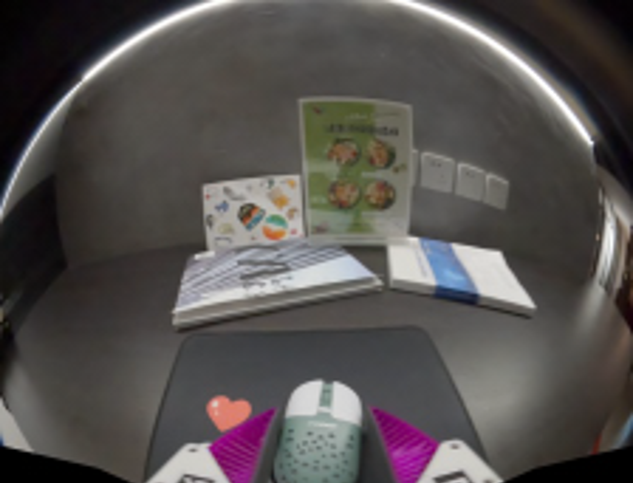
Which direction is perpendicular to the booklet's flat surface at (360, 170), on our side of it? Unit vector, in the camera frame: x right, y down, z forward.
(-0.01, 0.34, -0.94)
